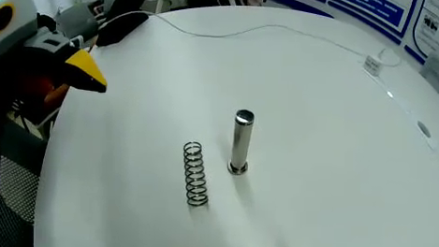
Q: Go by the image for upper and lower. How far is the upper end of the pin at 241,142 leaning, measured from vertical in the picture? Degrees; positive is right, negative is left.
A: 7
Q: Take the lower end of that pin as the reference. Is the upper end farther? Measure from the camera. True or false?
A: false
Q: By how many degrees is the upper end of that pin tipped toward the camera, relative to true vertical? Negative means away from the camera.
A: 1
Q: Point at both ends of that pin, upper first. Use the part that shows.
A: 245,109 and 237,174
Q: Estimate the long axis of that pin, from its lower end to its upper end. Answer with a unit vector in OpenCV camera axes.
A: x=-0.01, y=-0.70, z=-0.72
